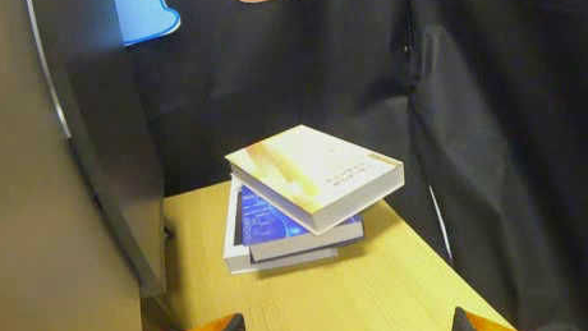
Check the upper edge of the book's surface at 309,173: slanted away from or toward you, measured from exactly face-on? Away from me
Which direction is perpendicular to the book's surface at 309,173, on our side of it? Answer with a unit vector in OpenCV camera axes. x=-0.25, y=-0.83, z=-0.50
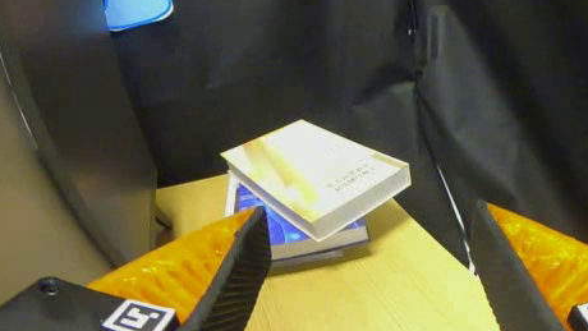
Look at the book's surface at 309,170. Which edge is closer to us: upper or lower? The lower edge
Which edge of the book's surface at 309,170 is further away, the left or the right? The left edge
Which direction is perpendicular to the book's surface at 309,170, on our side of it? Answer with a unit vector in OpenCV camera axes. x=-0.29, y=-0.77, z=-0.56
